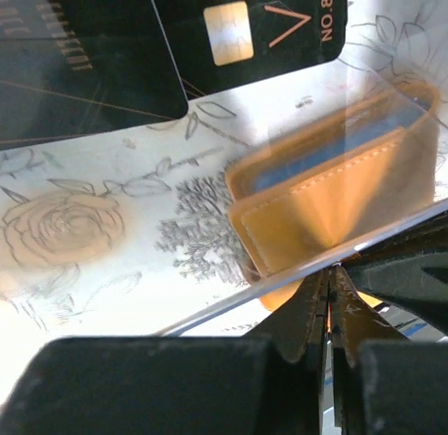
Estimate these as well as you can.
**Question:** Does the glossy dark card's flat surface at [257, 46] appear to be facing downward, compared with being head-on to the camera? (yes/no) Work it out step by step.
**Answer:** Normal (right, down, forward): x=0.36, y=0.63, z=-0.69
Result: Yes.

